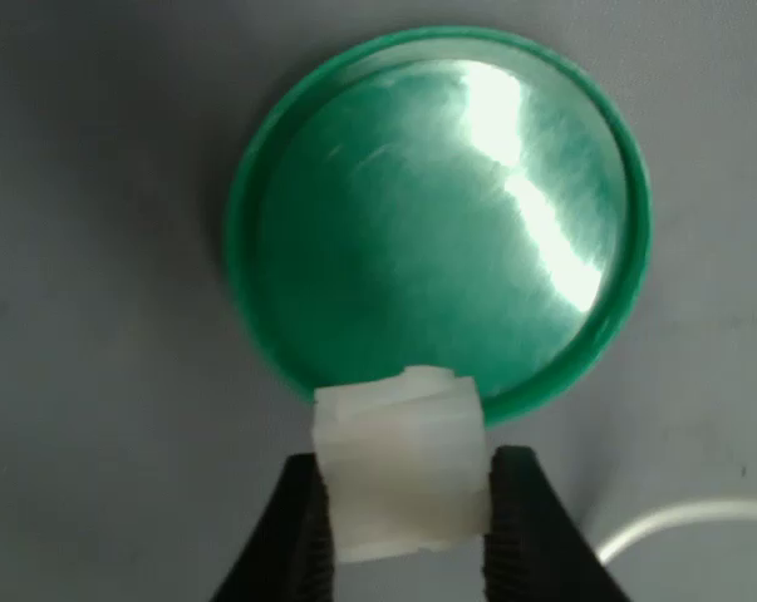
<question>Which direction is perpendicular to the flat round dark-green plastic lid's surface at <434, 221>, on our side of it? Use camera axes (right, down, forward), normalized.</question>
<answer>(0.06, 0.40, -0.91)</answer>
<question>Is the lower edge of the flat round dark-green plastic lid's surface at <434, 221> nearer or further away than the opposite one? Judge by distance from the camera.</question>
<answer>further away</answer>
